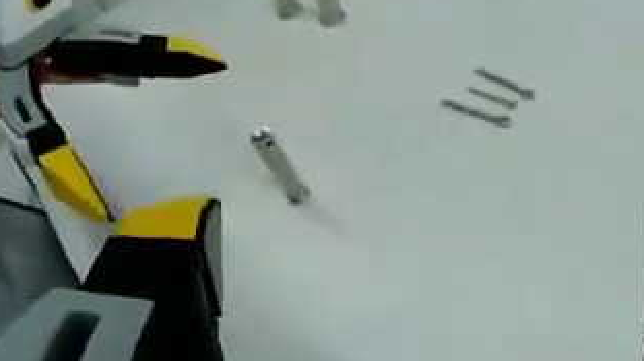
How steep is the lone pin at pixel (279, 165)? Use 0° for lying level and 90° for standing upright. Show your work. Ends: upper (256, 128); lower (303, 202)
Axis, lower to upper (right, down, forward): x=-0.30, y=-0.55, z=-0.78
Up: x=-0.28, y=-0.55, z=-0.79
Result: 89°
